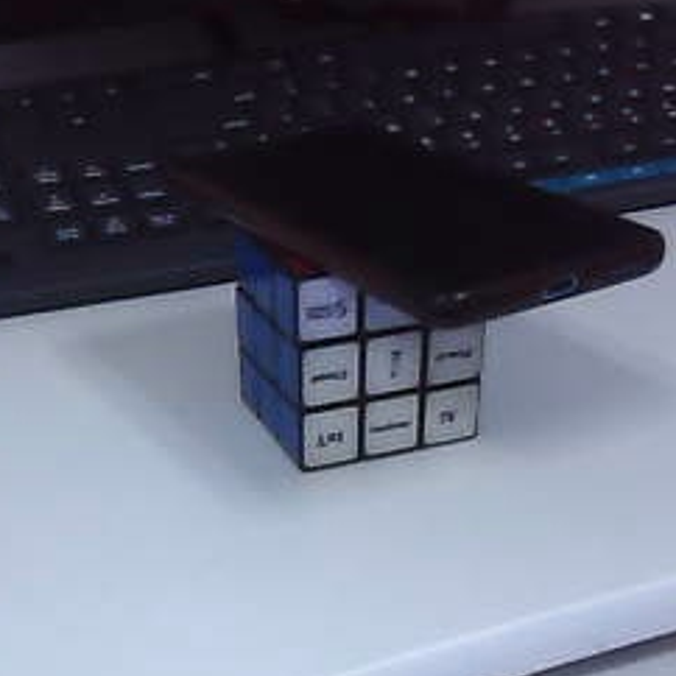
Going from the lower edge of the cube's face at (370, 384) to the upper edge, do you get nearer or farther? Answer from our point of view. nearer
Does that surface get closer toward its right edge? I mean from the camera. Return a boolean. false
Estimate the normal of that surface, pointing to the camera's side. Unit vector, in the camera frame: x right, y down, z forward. (0.36, 0.33, -0.87)
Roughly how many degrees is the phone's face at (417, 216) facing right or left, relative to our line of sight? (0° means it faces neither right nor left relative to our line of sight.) right by 3 degrees
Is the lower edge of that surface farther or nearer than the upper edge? nearer
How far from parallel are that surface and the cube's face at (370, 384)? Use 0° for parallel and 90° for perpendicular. 87 degrees
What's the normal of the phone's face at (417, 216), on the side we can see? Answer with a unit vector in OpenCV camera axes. (-0.01, -0.91, -0.41)
